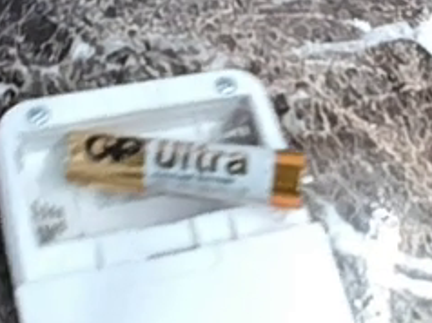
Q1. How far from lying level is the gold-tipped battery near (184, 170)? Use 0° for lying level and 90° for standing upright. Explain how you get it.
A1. Ends: right (304, 181); left (65, 158)
Axis, left to right (right, down, forward): (0.99, 0.09, -0.07)
Up: (0.18, -0.43, -0.89)
Result: 12°

